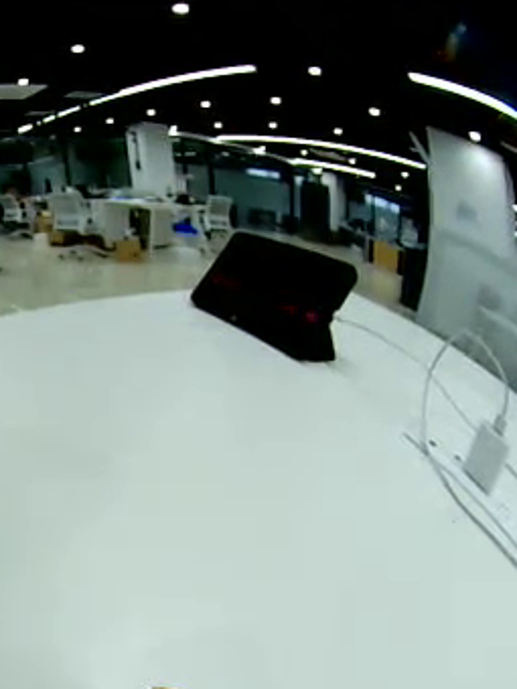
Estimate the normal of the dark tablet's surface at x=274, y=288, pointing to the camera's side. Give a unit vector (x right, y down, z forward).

(-0.46, -0.48, -0.75)

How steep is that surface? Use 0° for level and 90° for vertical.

53°

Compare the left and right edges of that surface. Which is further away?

left

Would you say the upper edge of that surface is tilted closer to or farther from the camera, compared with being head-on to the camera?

farther

